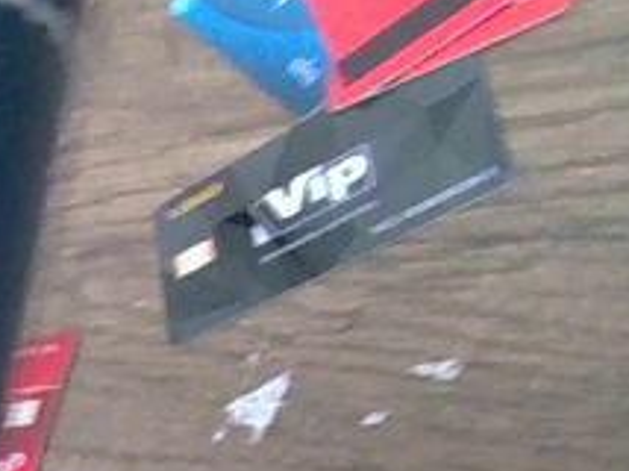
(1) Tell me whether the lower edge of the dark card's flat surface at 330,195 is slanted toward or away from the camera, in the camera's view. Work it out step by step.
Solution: Normal (right, down, forward): (-0.43, -0.55, -0.72)
Result: Toward.
